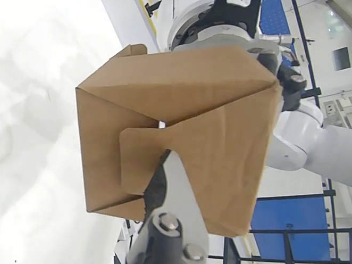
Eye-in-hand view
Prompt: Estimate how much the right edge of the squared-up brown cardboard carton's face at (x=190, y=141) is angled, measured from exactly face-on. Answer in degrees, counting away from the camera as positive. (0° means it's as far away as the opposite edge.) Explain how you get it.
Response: Normal (right, down, forward): (-0.01, 0.43, -0.91)
Result: 2

